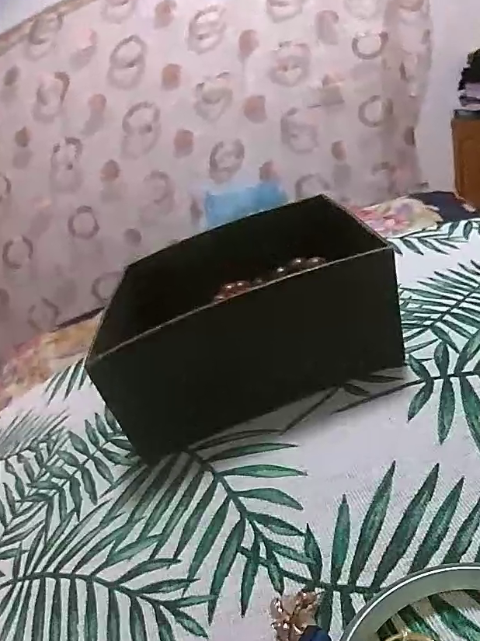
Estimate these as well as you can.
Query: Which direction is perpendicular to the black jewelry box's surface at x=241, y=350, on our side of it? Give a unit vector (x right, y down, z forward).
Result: [0.10, 0.41, -0.90]
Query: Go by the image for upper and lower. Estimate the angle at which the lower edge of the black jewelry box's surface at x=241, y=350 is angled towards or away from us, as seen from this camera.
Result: 28 degrees away
